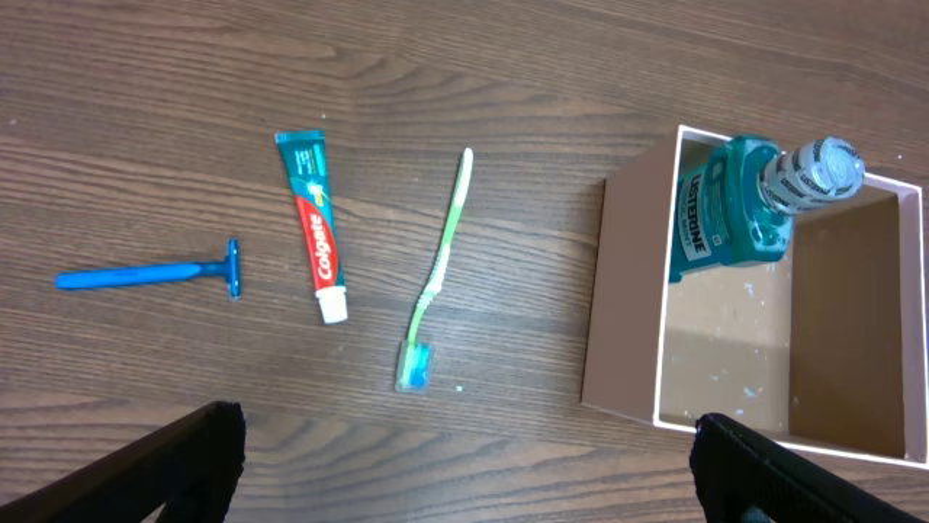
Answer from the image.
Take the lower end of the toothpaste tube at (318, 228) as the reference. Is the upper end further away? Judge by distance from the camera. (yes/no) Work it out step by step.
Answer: Ends: upper (301, 130); lower (335, 322)
Axis, lower to upper (right, down, forward): x=-0.24, y=-0.95, z=0.22
Result: Yes
